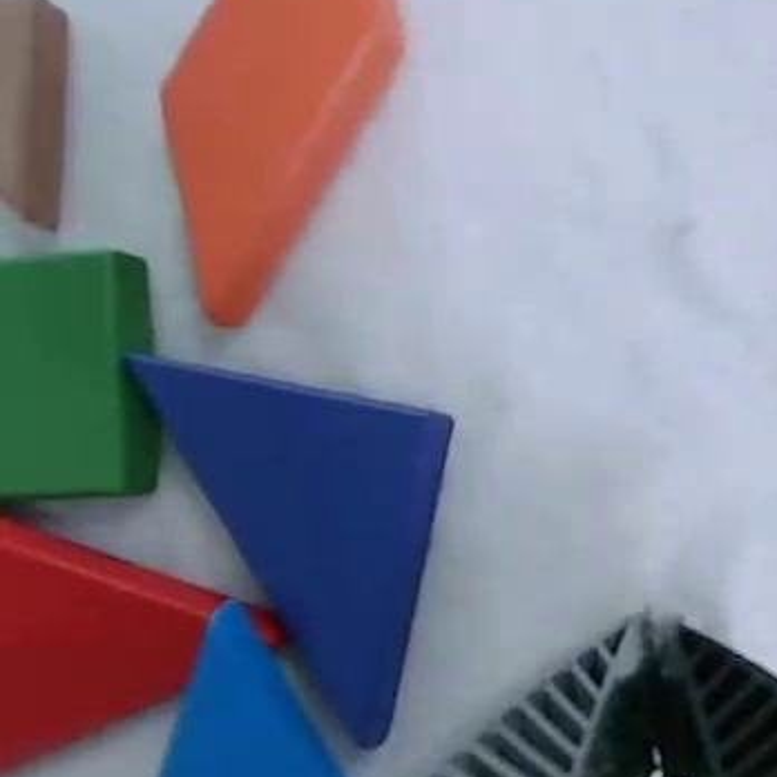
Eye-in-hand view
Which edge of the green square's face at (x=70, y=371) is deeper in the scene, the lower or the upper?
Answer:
Upper
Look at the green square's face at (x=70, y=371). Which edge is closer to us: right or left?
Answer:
Right
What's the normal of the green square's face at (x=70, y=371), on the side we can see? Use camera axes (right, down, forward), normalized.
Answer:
(-0.42, -0.11, -0.90)
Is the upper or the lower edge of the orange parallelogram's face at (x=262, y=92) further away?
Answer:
Upper
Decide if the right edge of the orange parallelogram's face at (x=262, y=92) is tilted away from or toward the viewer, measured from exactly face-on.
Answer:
Toward
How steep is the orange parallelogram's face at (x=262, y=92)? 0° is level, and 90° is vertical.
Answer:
1 degree
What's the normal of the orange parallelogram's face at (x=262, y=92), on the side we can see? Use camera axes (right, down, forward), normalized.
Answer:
(-0.44, -0.12, -0.89)
